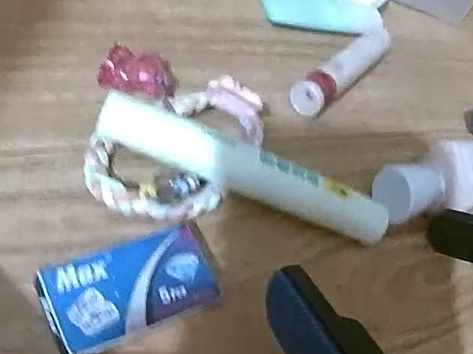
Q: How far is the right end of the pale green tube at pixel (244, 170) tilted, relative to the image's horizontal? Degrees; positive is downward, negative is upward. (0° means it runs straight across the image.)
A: 23
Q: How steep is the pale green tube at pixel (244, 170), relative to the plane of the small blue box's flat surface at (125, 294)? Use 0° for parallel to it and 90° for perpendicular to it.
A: 4 degrees
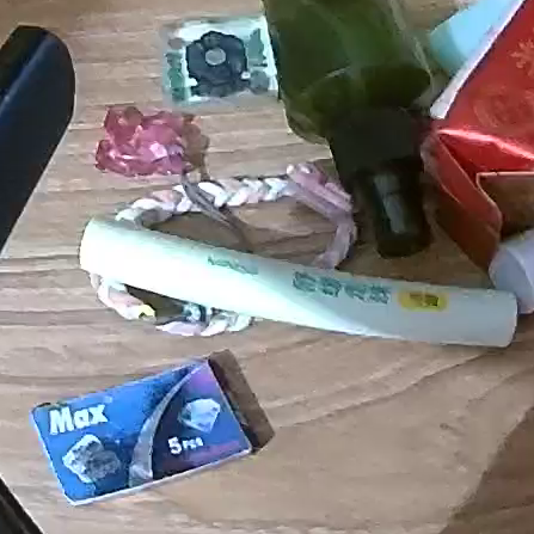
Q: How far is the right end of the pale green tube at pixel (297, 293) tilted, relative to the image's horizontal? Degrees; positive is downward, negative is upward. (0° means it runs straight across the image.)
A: 11
